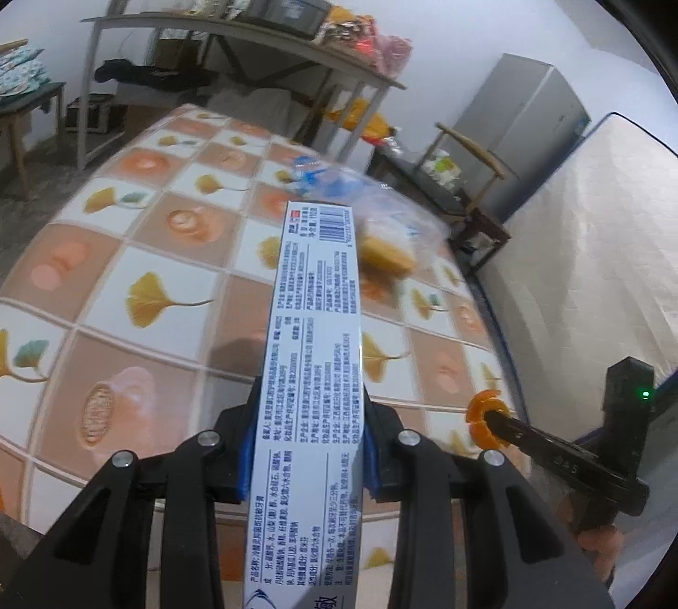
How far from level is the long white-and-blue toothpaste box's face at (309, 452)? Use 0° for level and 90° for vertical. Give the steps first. Normal (right, down, forward): (0.19, -0.59, -0.79)
Up: (0.49, -0.60, -0.63)
Result: 20°
